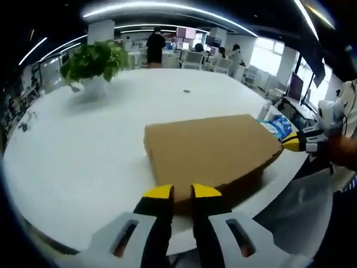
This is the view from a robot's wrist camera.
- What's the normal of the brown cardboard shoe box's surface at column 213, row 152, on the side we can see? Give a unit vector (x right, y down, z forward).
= [0.12, -0.74, -0.66]
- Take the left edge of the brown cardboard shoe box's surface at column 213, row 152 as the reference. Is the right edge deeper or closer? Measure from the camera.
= deeper
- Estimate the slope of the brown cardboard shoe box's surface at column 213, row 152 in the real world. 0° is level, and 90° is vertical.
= 2°
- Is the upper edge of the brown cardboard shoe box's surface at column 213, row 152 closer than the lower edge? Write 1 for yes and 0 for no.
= 0
